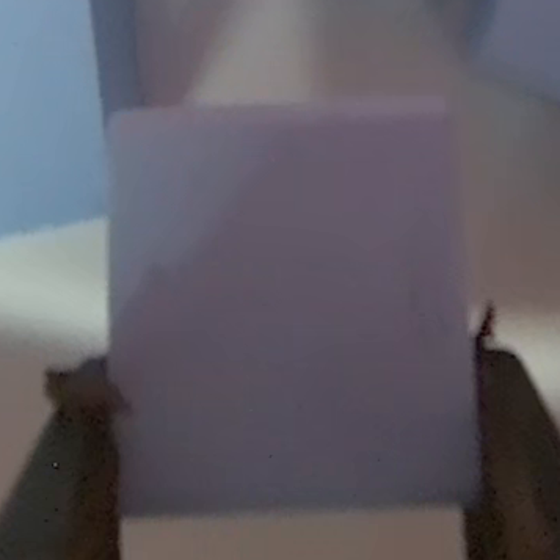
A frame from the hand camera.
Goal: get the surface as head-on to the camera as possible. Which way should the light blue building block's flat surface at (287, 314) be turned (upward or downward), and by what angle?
Turn it 12 degrees up
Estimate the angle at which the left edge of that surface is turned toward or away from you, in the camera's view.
1 degree away
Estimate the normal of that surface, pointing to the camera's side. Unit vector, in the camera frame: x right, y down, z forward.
[-0.02, 0.18, -0.98]
